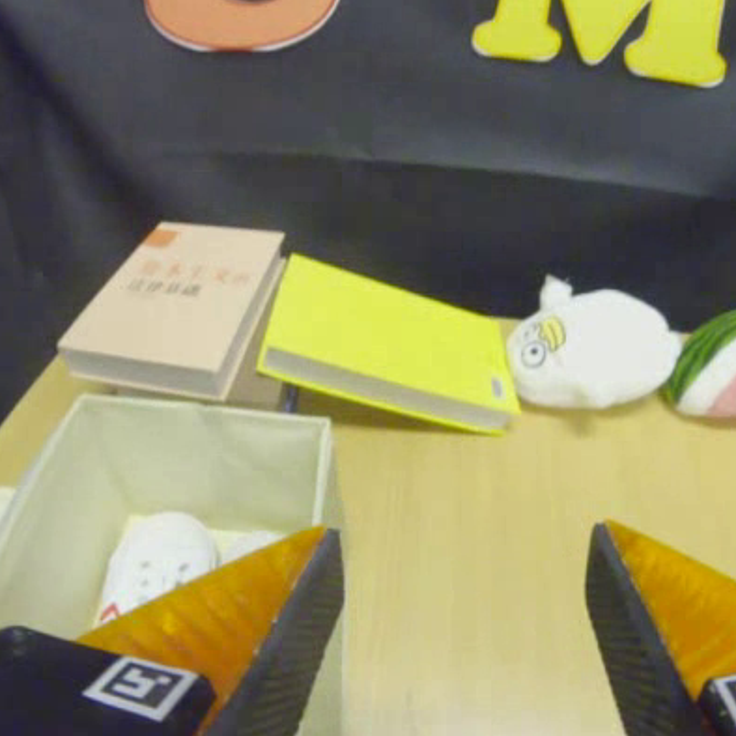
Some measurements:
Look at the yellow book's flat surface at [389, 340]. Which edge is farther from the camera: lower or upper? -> upper
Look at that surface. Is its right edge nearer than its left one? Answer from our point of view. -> no
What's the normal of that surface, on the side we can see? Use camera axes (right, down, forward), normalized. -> [0.36, -0.67, -0.65]
